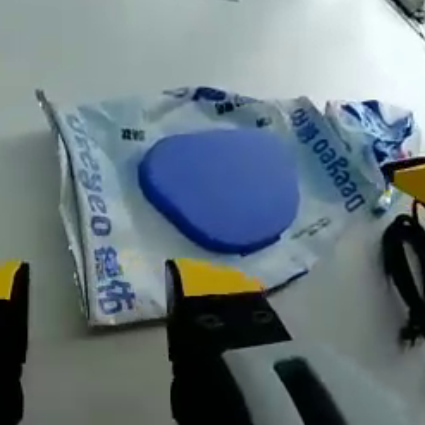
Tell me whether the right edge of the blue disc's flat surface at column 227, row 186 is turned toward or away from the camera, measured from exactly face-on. away
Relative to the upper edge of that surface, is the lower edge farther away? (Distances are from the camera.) nope
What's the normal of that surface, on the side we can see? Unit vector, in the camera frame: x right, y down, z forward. x=0.53, y=-0.41, z=-0.74
